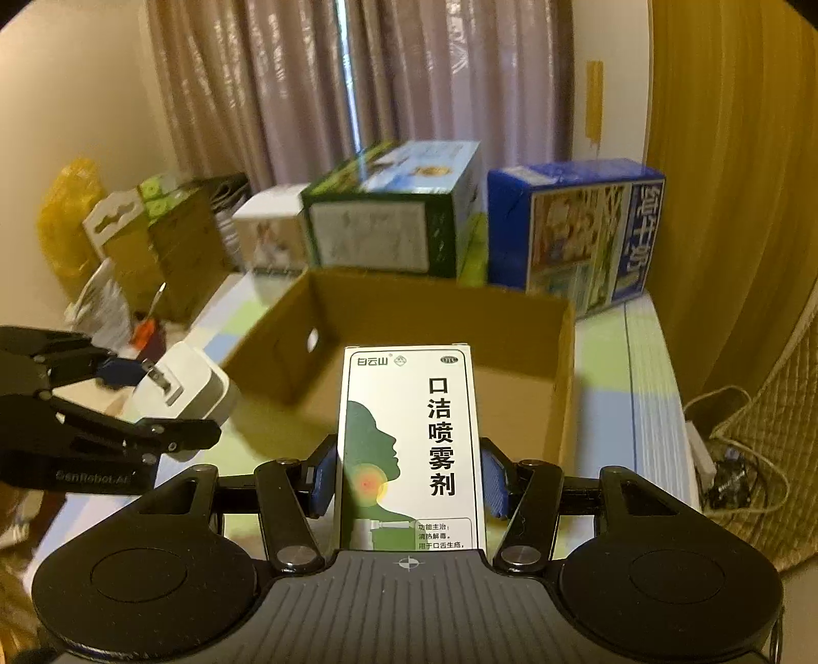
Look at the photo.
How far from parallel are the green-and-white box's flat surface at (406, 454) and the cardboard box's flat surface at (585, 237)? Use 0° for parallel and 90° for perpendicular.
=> 73°
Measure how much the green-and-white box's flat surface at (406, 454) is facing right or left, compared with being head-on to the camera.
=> 4° left
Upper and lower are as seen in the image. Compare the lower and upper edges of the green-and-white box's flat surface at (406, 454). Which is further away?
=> The upper edge
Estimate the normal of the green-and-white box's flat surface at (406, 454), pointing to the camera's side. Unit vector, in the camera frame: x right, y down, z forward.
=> (-0.06, -0.56, -0.83)
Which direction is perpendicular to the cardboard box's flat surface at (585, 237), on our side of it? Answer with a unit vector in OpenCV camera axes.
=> (0.35, 0.55, -0.76)
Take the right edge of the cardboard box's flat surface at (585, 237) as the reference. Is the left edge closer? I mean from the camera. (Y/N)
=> Y
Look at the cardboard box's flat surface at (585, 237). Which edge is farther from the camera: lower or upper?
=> The lower edge
